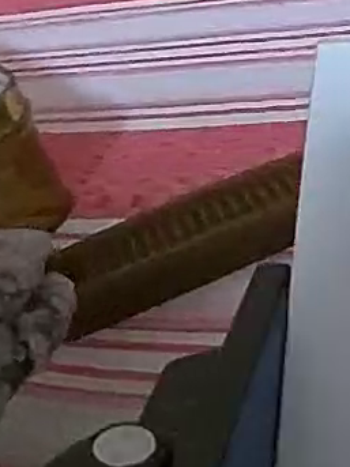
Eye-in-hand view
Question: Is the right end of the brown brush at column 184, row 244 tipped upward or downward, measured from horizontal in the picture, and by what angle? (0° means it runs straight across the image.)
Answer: 25° upward

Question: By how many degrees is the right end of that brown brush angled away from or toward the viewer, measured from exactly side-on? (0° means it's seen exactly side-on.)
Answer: 3° away from the viewer

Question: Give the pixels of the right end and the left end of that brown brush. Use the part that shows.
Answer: column 315, row 183 and column 54, row 305

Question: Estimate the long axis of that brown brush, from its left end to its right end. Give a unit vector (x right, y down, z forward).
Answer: [0.90, -0.42, 0.04]

